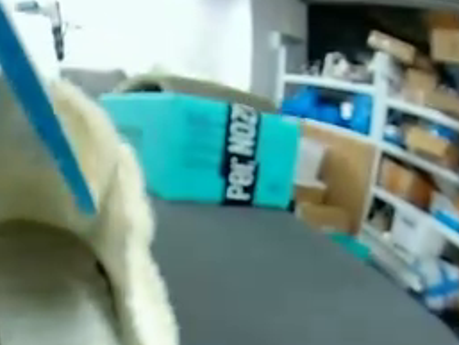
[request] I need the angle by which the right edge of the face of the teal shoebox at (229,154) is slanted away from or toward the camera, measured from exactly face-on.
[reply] Away by 35 deg
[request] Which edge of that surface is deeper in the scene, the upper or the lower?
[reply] Lower
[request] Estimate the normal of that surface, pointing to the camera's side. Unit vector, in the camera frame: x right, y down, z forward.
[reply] (0.56, 0.21, -0.80)
